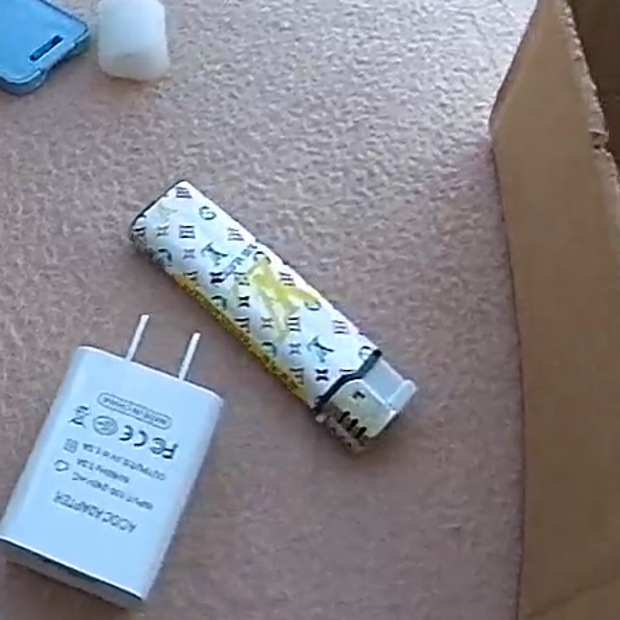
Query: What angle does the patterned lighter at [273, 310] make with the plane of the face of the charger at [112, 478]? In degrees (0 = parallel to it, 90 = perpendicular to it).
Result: 0 degrees.
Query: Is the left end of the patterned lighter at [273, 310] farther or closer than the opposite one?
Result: Farther.
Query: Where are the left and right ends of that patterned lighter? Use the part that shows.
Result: [151, 200] and [388, 426]
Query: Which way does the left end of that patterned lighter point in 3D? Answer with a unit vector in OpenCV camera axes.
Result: x=-0.73, y=-0.66, z=0.15
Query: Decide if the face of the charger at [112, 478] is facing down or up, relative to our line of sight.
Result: Up.
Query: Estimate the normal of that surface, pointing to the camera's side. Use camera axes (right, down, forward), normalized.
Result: x=0.24, y=-0.45, z=-0.86
